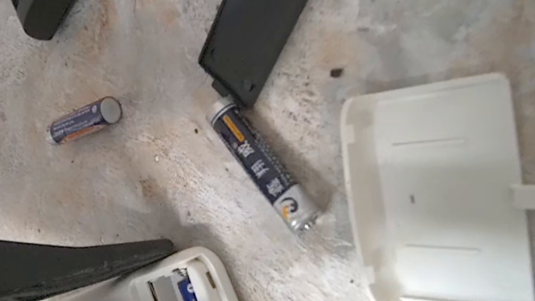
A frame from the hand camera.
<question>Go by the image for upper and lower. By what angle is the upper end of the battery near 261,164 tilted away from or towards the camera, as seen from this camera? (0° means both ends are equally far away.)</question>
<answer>Away by 9 degrees</answer>
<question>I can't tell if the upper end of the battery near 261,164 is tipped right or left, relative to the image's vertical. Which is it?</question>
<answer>Left</answer>
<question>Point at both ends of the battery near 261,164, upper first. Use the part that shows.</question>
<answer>214,104 and 309,226</answer>
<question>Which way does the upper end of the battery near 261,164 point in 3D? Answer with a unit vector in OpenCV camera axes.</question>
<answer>x=-0.64, y=-0.75, z=0.16</answer>
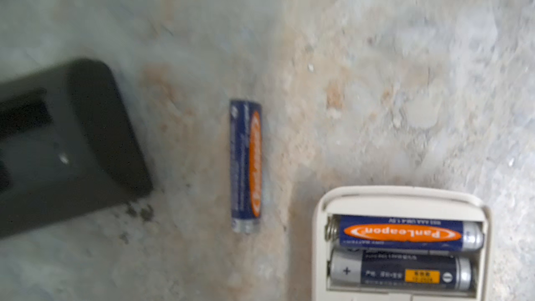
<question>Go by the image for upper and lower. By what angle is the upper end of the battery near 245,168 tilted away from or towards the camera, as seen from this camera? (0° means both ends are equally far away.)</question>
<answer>Towards by 4 degrees</answer>
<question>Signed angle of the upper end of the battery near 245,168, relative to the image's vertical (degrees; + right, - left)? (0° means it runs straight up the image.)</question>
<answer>-1</answer>
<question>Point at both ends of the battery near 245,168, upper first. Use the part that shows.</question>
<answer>244,99 and 246,233</answer>
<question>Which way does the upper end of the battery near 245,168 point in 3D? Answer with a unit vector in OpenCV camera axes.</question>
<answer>x=0.03, y=-1.00, z=-0.01</answer>
